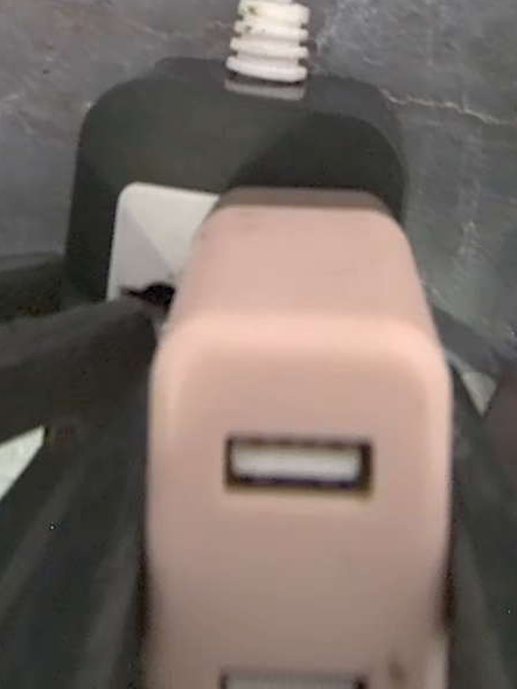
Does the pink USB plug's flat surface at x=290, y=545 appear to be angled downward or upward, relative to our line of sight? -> Downward
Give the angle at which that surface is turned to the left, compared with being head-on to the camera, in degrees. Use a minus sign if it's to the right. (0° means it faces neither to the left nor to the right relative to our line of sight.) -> 1
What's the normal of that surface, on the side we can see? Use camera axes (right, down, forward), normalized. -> x=-0.05, y=0.38, z=-0.93
